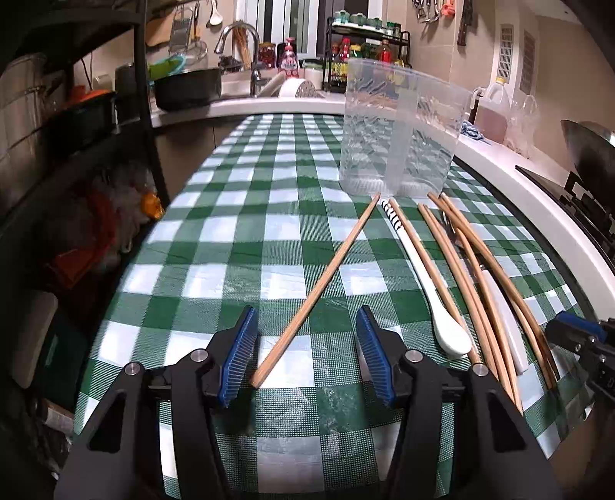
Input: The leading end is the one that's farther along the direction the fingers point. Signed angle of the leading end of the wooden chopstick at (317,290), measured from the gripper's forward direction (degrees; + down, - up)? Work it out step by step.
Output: Ends: upper (379,192); lower (252,385)
Axis, lower to upper (right, down, forward): (0.48, -0.59, 0.65)
Fingers: (-0.01, -0.26, 0.96)
Result: -27
